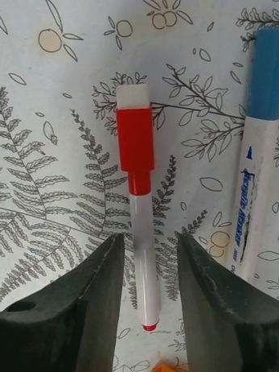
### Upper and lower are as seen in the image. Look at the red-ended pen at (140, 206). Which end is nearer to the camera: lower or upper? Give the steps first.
Ends: upper (131, 84); lower (150, 330)
Axis, lower to upper (right, down, forward): (-0.07, -0.92, -0.40)
Result: Upper

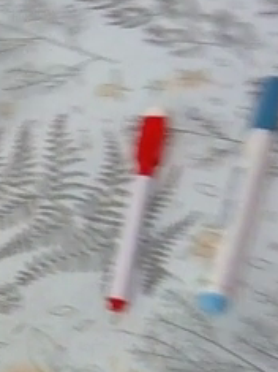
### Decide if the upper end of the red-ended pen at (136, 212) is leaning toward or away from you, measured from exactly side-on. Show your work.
Ends: upper (159, 109); lower (113, 311)
Axis, lower to upper (right, down, forward): (0.17, -0.90, 0.41)
Result: Away

